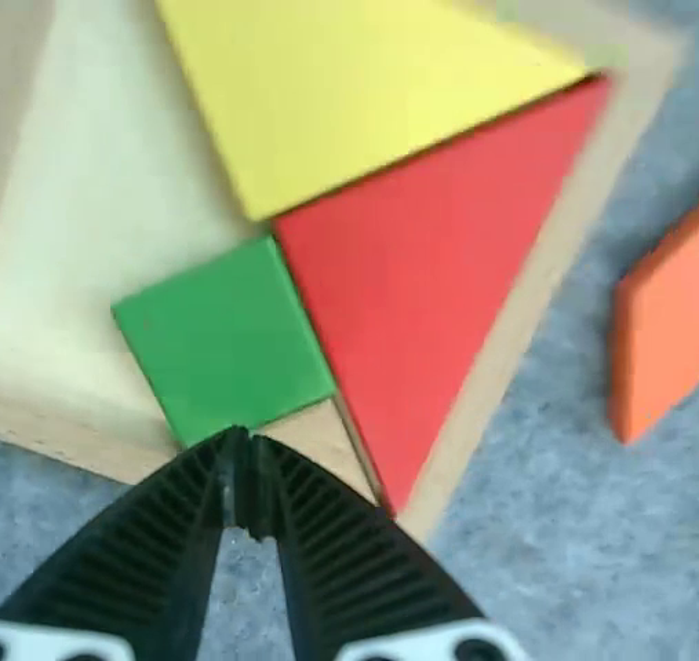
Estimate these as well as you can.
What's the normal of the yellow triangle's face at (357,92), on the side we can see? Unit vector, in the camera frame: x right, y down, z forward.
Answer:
x=0.13, y=0.24, z=-0.96
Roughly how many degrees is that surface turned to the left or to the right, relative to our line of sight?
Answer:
8° to the right
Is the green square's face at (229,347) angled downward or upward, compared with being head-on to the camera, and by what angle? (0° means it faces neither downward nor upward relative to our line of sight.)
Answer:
16° downward
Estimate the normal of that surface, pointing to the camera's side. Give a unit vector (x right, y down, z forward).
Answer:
x=0.08, y=0.24, z=-0.97
